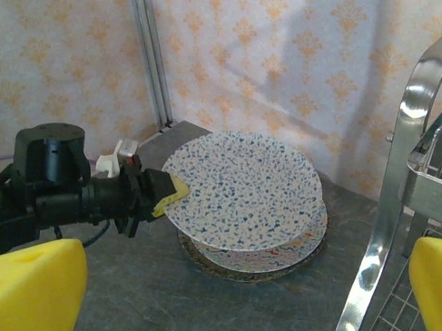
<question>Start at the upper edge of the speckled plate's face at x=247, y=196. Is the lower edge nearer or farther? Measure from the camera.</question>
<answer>nearer</answer>
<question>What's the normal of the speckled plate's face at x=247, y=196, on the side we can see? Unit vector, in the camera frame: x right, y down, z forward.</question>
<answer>[-0.03, -0.73, -0.68]</answer>
